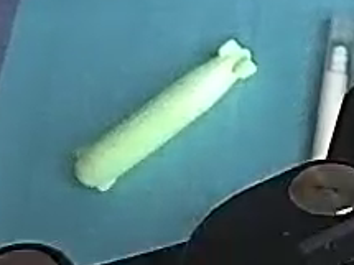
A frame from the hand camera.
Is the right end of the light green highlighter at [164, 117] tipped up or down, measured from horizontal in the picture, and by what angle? up by 37 degrees
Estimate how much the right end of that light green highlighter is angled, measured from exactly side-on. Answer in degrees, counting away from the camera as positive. -6
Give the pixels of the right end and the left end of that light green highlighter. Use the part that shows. [250, 52] and [78, 181]
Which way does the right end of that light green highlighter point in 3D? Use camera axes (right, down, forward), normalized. [0.79, -0.61, -0.10]
